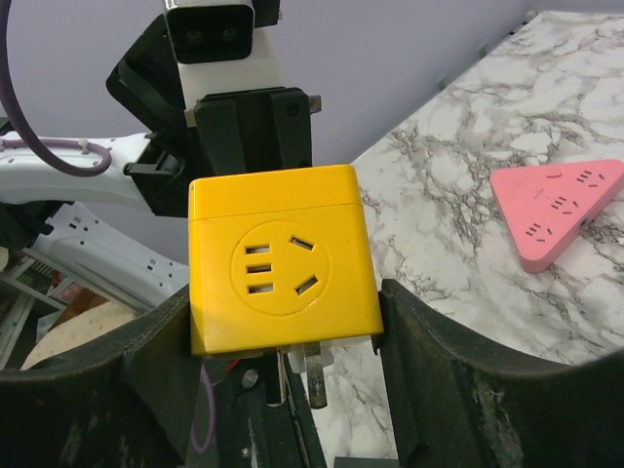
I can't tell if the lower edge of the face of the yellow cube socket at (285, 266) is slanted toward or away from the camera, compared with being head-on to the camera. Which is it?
toward

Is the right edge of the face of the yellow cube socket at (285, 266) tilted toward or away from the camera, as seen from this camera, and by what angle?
4 degrees toward

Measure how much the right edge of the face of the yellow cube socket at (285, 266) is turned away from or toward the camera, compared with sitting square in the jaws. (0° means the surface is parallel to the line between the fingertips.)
1 degree away

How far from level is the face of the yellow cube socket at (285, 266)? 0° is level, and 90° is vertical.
43 degrees

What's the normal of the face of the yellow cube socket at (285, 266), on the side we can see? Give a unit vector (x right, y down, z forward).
x=0.00, y=-0.34, z=-0.94

